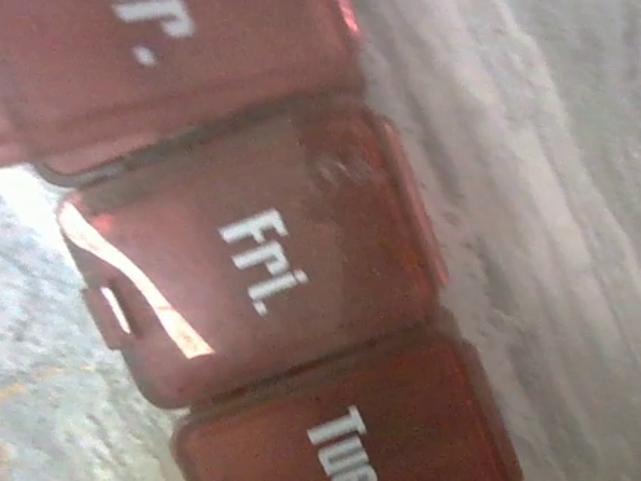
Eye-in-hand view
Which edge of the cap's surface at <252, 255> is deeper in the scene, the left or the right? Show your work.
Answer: Normal (right, down, forward): [-0.15, 0.01, -0.99]
Result: left
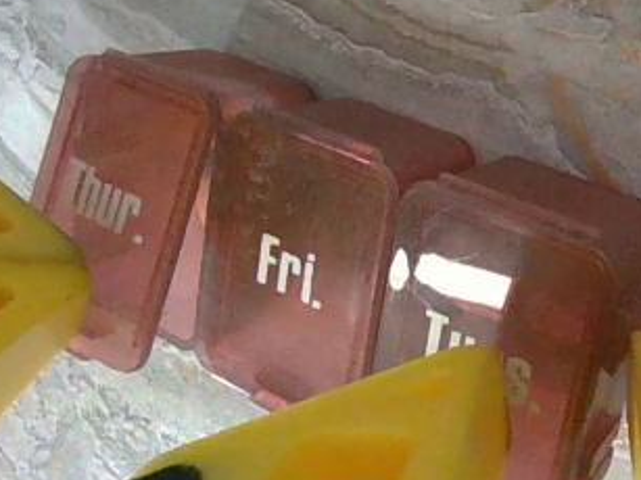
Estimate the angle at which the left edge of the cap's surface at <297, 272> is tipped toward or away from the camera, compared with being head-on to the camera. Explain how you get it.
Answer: Normal (right, down, forward): [-0.62, 0.26, -0.74]
Result: 42° away
